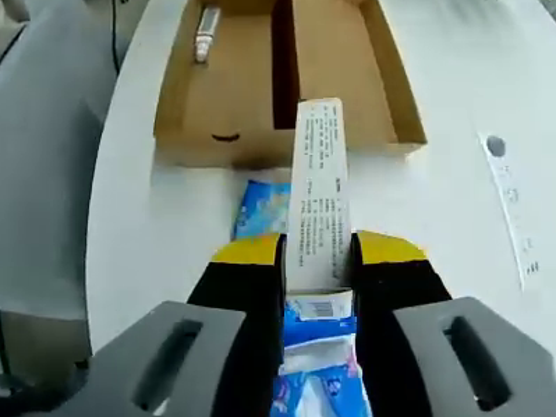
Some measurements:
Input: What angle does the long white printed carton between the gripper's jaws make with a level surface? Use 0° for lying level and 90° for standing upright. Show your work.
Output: Ends: lower (315, 296); upper (324, 97)
Axis, upper to lower (right, down, forward): x=-0.13, y=0.89, z=-0.44
Up: x=0.00, y=-0.24, z=-0.97
Result: 12 degrees.
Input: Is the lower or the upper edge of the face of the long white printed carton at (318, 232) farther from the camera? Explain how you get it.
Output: Normal (right, down, forward): x=-0.12, y=-0.48, z=-0.87
Result: The upper edge.
